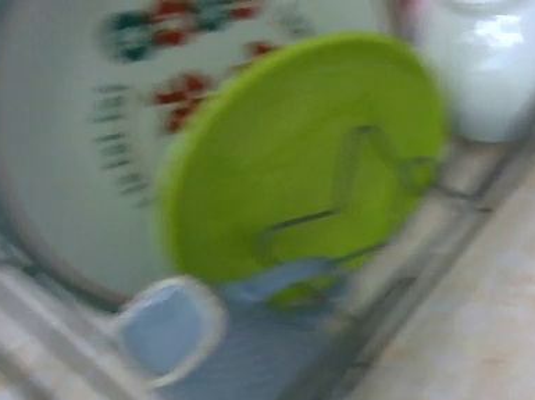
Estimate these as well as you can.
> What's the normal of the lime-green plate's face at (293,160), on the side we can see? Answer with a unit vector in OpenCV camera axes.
(0.49, 0.33, -0.81)
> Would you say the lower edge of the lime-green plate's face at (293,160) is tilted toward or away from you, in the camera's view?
away from me
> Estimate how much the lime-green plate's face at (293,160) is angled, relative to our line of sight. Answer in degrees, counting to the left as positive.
-32
